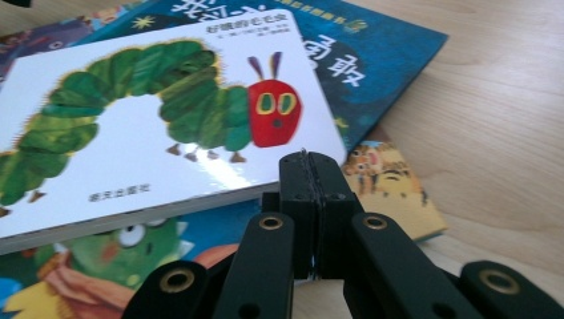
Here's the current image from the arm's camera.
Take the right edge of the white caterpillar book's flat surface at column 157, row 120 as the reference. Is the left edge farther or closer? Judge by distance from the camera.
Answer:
farther
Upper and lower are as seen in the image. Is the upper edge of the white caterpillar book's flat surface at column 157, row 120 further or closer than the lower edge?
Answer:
further
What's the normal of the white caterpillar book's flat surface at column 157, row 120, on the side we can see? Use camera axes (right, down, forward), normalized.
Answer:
[-0.07, -0.53, -0.84]
